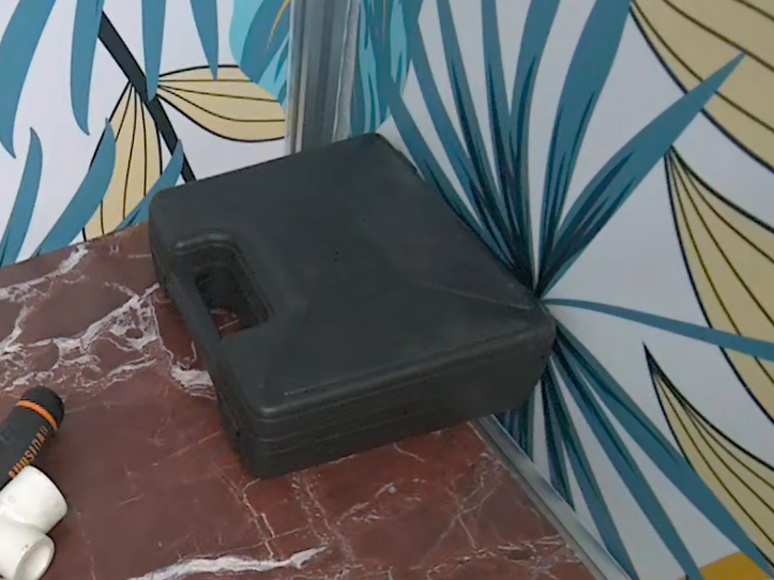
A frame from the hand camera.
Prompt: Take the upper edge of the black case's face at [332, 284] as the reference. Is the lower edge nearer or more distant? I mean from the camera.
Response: Nearer.

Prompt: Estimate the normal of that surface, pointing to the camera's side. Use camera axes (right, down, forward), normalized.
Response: (0.13, -0.77, -0.62)

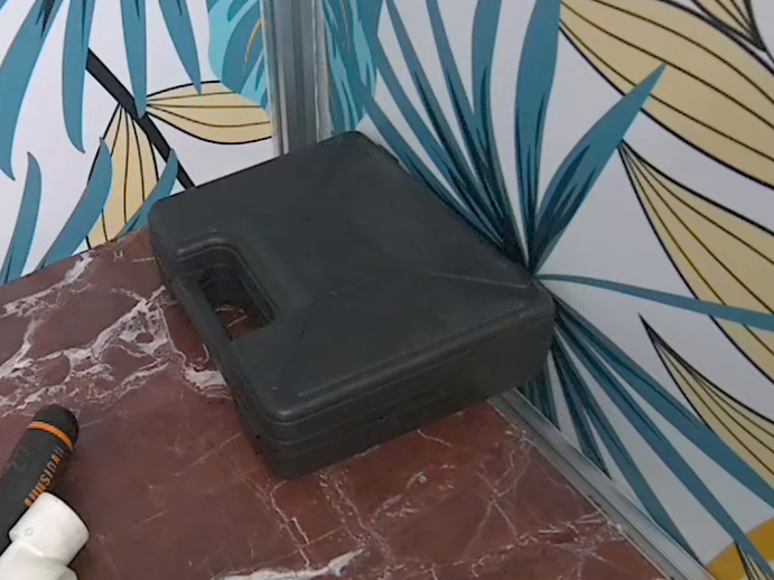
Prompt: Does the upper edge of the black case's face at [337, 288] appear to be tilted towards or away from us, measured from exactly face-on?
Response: Away from us.

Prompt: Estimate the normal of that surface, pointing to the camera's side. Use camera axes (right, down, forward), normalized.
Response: (0.03, -0.75, -0.66)

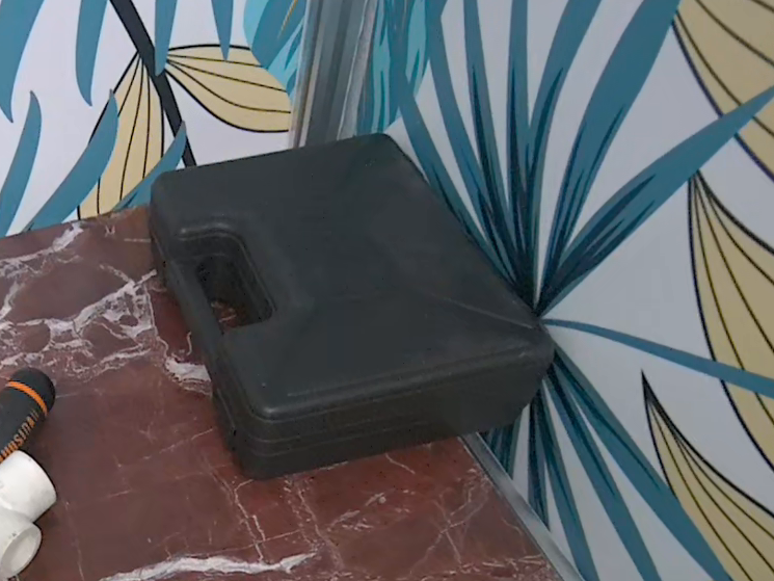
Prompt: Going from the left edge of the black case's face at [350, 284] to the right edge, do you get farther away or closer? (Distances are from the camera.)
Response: Farther away.

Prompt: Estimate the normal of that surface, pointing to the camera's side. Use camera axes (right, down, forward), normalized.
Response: (0.22, -0.77, -0.60)

